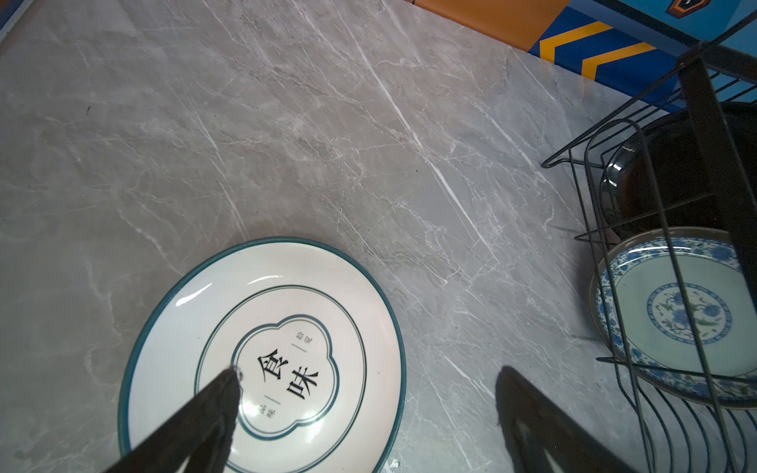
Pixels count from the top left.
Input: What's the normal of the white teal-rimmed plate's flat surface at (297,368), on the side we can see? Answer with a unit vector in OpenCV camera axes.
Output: (0.26, -0.25, -0.93)
